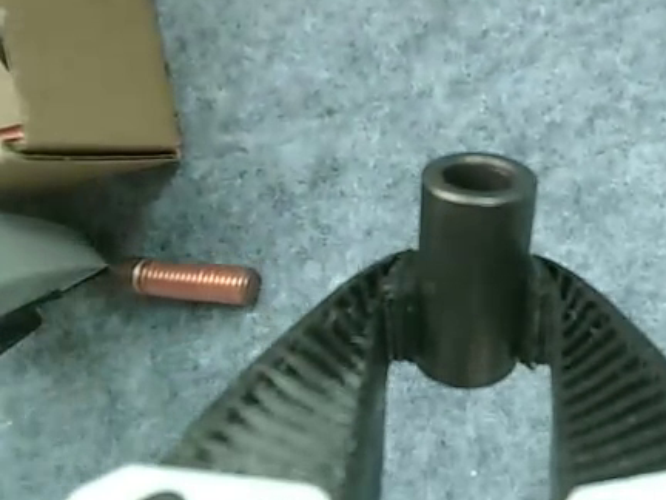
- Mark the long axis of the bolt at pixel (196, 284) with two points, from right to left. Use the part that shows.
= (259, 289) and (128, 278)
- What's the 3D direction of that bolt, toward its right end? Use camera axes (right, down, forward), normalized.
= (0.89, 0.08, -0.44)
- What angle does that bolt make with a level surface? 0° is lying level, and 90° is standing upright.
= 1 degree.
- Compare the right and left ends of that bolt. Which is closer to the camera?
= Right.
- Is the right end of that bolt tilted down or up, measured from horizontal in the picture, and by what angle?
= Down by 5 degrees.
